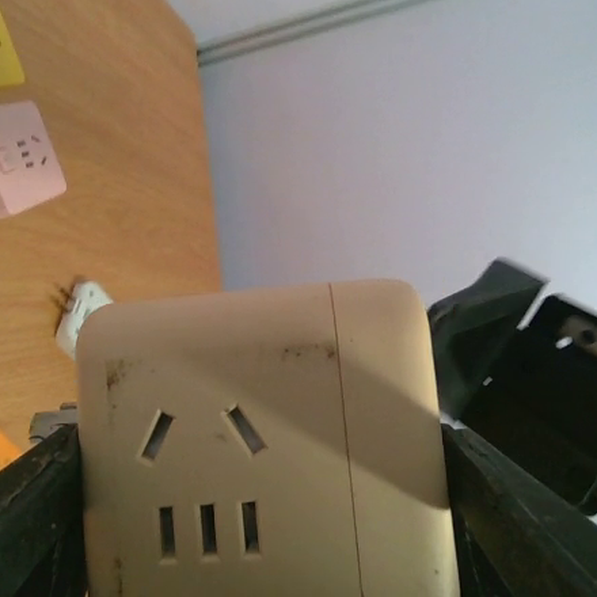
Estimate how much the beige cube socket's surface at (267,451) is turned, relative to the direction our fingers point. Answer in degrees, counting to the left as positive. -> 2
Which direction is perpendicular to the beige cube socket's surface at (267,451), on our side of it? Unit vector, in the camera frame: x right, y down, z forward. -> [0.03, -0.12, -0.99]
